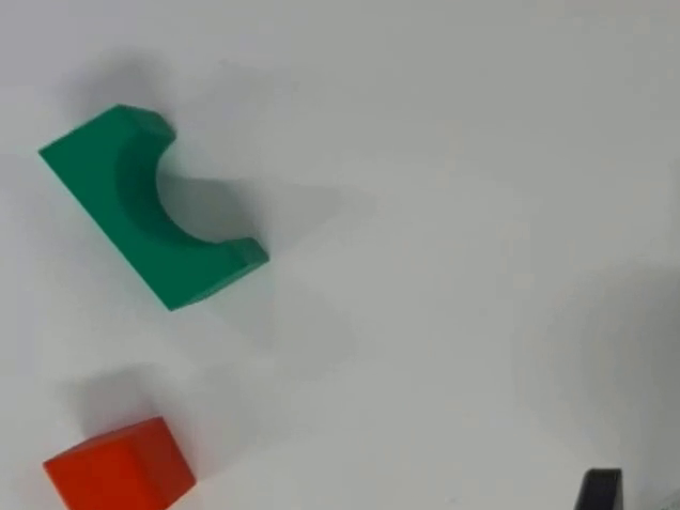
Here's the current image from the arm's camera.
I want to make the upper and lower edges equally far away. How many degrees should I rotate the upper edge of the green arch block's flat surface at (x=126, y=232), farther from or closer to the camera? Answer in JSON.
{"turn": "closer", "degrees": 9}

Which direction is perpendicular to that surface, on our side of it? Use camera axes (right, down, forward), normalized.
(0.15, -0.14, -0.98)

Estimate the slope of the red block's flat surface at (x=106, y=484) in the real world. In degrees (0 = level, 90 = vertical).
6 deg

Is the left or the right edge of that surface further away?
Left

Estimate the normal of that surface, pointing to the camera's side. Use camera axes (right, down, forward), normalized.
(-0.19, -0.01, -0.98)

